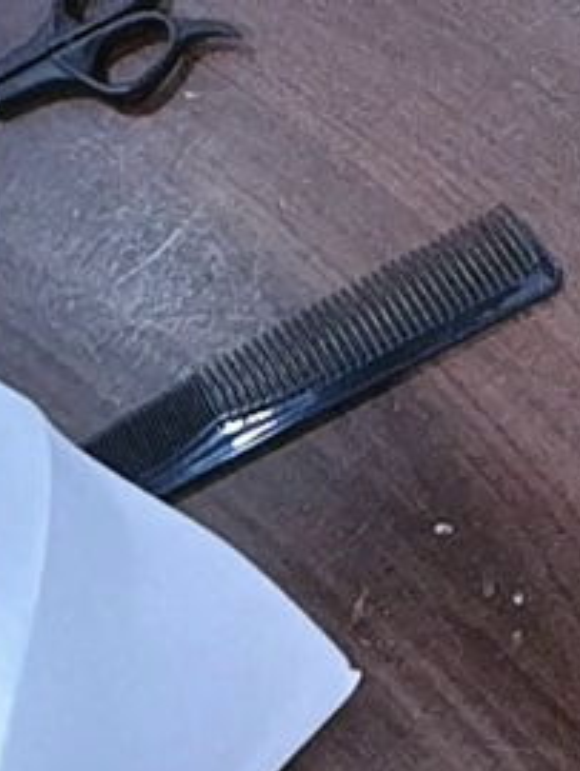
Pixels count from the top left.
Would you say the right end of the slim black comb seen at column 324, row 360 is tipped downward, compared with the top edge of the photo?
no
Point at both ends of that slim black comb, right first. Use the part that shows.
column 541, row 235 and column 108, row 486
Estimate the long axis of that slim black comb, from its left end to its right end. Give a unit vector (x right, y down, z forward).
x=0.86, y=-0.51, z=-0.02
